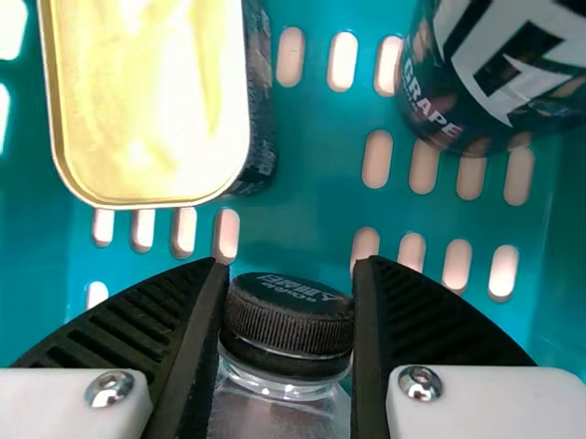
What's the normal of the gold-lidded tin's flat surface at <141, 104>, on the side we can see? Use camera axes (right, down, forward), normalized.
(-0.14, 0.01, -0.99)
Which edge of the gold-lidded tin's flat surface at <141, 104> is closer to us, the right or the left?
Right.
